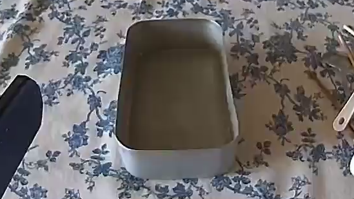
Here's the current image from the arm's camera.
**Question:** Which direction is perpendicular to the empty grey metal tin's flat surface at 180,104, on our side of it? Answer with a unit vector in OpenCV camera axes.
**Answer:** [-0.03, -0.66, -0.75]

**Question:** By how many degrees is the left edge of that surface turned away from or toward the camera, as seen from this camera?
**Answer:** away by 2°

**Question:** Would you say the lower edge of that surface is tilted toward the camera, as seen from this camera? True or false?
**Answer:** true

